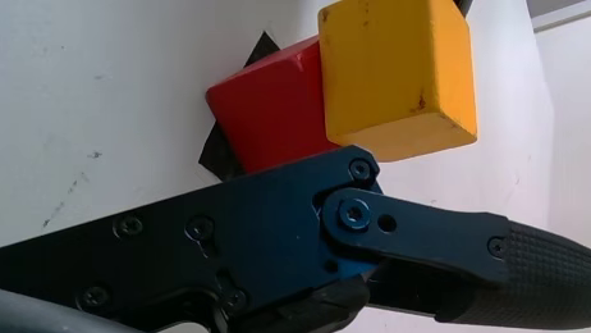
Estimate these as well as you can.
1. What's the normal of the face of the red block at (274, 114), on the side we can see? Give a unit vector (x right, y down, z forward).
[-0.49, 0.40, -0.78]
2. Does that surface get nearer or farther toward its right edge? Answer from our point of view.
Nearer.
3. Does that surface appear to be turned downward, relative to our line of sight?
Yep.
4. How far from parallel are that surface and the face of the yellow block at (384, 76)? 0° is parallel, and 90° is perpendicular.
36 degrees.
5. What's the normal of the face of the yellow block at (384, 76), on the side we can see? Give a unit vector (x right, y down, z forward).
[-0.56, -0.21, -0.80]
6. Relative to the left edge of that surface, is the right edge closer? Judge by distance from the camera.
Yep.
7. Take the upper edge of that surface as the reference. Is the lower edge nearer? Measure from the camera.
Yep.
